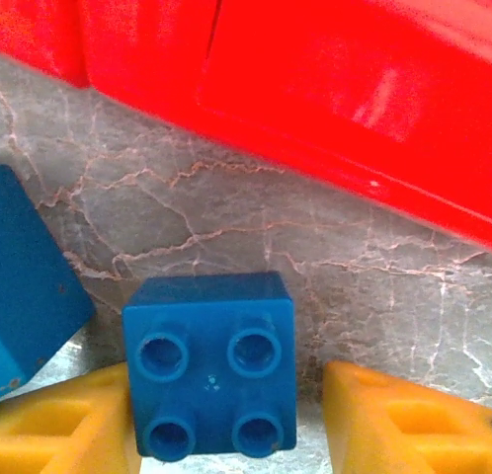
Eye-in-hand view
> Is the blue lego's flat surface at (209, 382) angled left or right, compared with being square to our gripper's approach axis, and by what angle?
0°
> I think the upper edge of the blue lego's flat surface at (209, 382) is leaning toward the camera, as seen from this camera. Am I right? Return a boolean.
true
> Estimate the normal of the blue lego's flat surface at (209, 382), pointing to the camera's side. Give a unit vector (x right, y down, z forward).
x=0.02, y=0.14, z=-0.99
